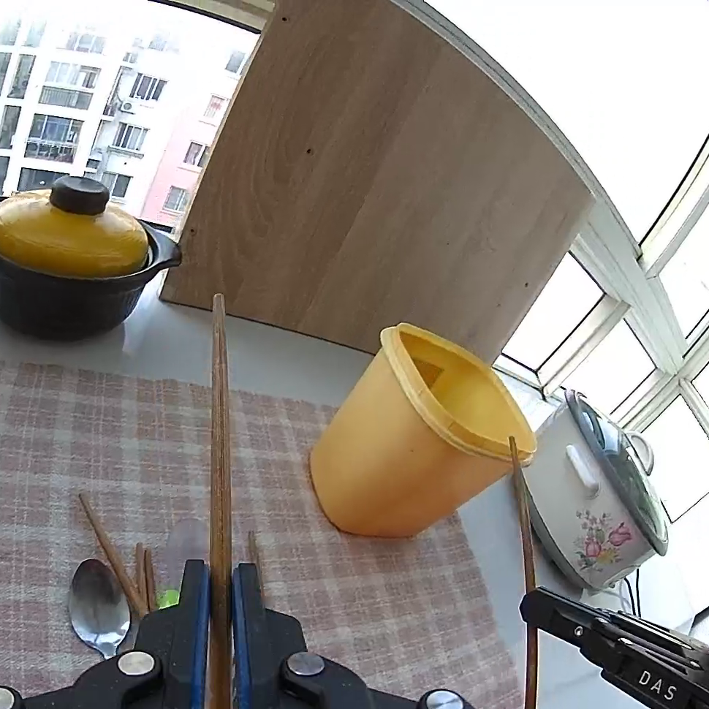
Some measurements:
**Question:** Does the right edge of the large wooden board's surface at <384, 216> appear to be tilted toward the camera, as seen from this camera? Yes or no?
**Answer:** no

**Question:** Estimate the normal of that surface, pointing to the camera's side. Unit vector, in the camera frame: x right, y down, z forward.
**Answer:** x=0.42, y=0.56, z=-0.71

